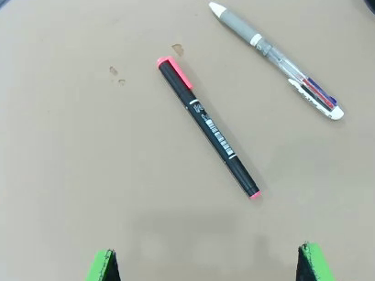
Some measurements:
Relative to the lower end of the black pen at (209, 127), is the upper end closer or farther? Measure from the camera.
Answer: Farther.
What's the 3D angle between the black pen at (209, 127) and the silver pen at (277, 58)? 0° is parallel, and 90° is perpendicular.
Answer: 11 degrees.
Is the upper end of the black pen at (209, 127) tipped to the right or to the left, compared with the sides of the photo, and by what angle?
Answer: Left by 34 degrees.
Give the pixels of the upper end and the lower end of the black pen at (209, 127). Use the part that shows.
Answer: (160, 57) and (256, 197)
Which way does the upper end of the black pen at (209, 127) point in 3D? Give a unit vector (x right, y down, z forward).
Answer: (-0.53, -0.81, 0.27)
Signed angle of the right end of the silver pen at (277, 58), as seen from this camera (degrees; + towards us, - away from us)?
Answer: 13
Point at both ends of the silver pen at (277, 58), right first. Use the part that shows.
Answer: (340, 119) and (210, 2)
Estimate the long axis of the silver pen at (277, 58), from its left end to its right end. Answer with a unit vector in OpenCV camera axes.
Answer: (0.67, 0.70, -0.23)
